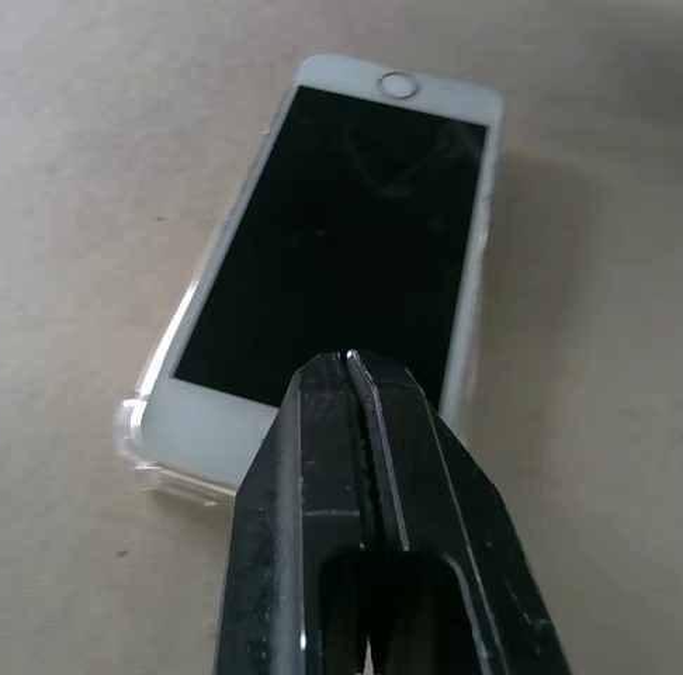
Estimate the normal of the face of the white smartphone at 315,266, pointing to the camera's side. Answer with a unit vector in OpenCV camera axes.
[0.10, -0.46, -0.88]

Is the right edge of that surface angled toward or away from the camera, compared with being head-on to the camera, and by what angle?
Away by 4 degrees.

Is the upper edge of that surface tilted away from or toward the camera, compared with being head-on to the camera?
Away.

